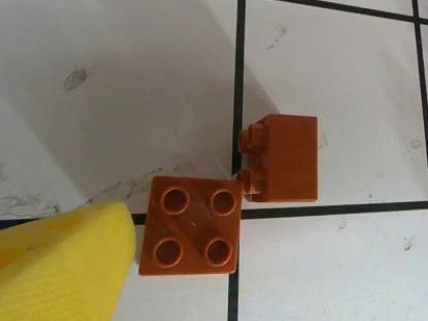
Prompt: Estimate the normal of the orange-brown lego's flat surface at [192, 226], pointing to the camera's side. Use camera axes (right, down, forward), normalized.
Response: x=0.13, y=-0.07, z=-0.99

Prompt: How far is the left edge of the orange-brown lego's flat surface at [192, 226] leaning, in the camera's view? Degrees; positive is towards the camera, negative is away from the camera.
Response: 5

